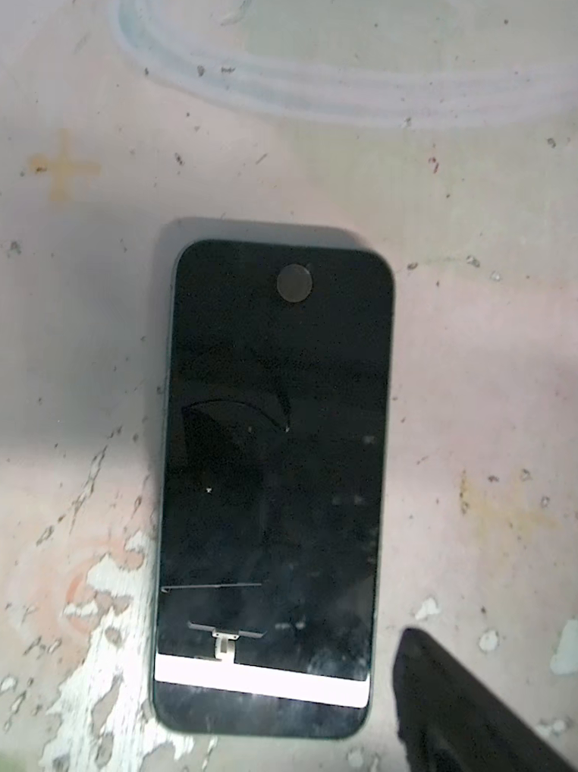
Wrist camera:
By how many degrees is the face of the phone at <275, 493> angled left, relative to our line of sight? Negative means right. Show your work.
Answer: Normal (right, down, forward): [0.27, 0.04, -0.96]
Result: -14
